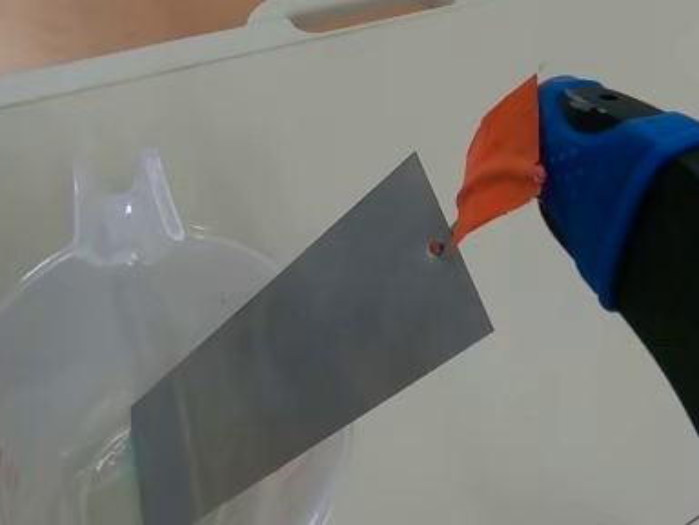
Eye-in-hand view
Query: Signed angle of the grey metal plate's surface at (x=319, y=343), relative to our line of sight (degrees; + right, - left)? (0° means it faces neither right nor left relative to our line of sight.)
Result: -46
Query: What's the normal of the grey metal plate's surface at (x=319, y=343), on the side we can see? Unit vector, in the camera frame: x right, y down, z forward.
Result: [-0.69, -0.02, -0.72]
